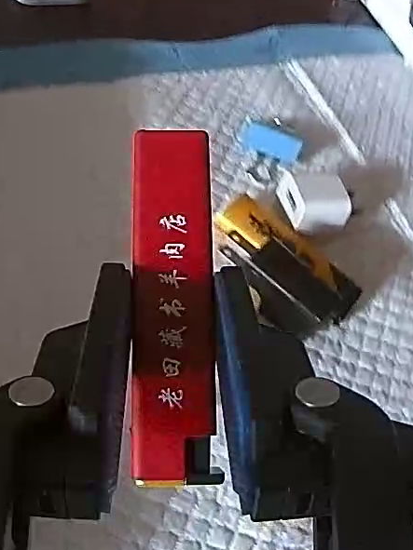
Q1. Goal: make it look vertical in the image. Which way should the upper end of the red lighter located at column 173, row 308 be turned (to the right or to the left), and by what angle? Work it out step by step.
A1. Ends: upper column 168, row 129; lower column 177, row 486
Result: turn it 1 degree right

